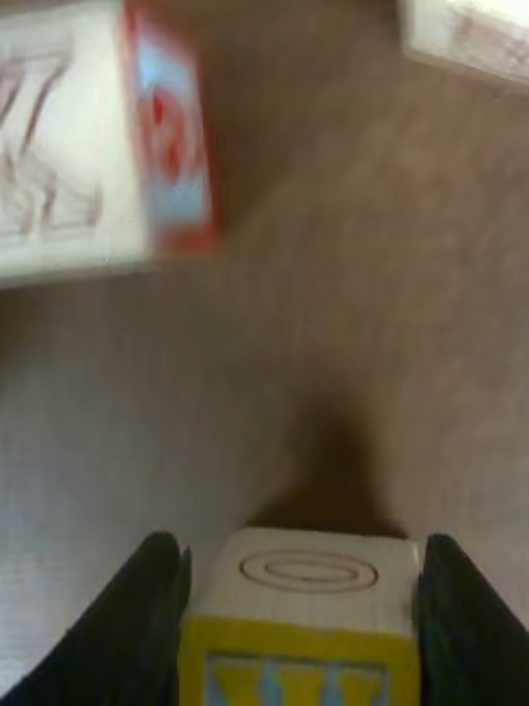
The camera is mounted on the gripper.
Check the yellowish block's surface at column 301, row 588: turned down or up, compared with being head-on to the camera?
Up
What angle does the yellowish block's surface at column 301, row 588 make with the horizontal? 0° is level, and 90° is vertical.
82°
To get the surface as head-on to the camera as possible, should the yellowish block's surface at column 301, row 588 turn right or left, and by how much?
Turn it left by 3°
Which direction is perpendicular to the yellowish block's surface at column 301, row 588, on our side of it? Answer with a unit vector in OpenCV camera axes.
[0.02, -1.00, -0.01]
